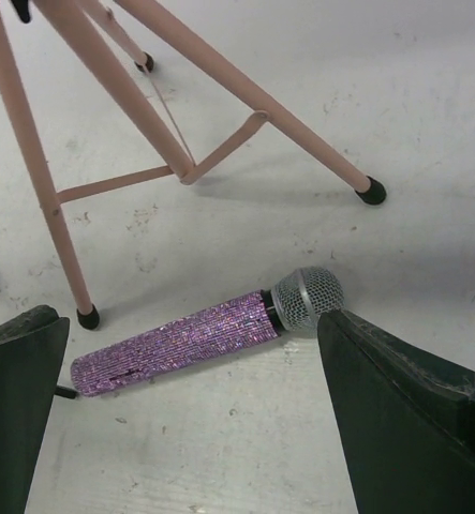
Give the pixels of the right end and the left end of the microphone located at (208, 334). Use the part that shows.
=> (341, 285) and (73, 384)
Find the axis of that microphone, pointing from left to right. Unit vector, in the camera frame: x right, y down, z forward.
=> x=0.91, y=-0.37, z=-0.20
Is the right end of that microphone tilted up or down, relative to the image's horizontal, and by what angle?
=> 20 degrees up
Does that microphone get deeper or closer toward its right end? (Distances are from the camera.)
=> closer
